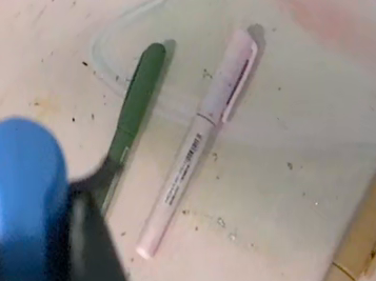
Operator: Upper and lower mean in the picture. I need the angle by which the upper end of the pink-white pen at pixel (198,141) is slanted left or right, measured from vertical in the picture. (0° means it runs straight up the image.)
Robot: 27° right.
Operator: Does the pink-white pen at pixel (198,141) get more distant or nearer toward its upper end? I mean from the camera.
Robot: More distant.
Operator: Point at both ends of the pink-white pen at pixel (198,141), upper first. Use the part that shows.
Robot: (253,33) and (140,255)
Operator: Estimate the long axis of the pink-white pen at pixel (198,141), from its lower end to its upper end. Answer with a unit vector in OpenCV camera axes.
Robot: x=0.51, y=-0.84, z=0.17
